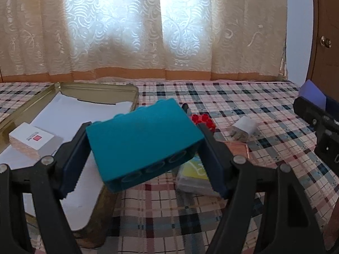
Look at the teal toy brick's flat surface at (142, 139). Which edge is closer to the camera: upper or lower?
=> lower
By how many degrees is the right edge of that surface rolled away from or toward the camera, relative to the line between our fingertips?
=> 0°
